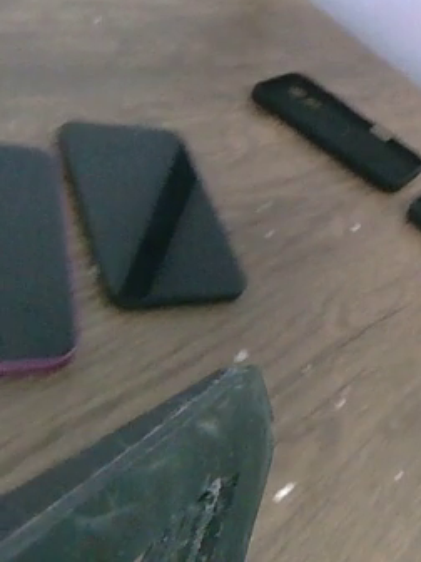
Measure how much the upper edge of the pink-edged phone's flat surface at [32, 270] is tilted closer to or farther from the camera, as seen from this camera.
farther by 44°
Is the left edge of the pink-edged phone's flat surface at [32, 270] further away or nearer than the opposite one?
nearer
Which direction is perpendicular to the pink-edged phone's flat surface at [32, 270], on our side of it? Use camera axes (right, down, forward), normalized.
(0.29, -0.67, -0.68)
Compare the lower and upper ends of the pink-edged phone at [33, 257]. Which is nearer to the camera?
lower
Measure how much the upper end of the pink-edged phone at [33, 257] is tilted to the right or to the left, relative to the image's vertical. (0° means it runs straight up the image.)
left by 4°
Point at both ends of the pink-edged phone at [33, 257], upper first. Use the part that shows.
[24, 145] and [42, 371]
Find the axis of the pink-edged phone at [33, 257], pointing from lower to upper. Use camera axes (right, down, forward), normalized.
(-0.22, -0.74, 0.64)
